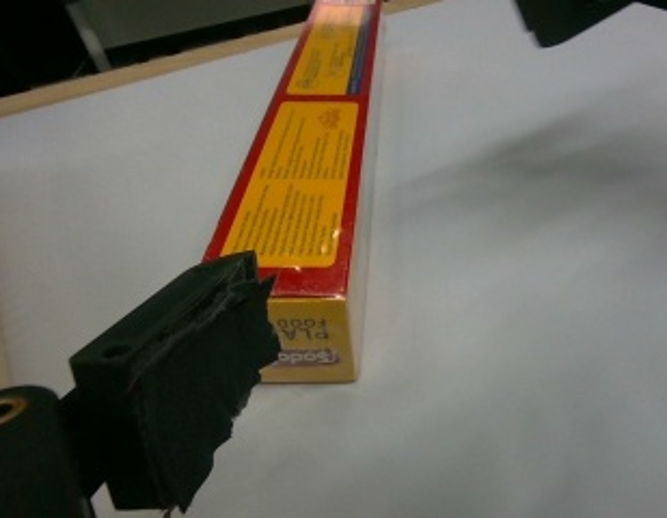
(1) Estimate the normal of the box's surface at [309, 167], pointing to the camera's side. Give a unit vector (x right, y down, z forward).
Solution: [-0.12, -0.70, -0.70]
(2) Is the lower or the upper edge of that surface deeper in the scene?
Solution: The upper edge
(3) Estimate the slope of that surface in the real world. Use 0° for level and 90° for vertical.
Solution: 2 degrees
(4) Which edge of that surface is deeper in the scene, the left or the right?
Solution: The left edge
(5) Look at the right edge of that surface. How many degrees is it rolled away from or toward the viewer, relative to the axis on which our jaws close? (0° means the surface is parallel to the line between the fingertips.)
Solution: 1 degree away from the viewer
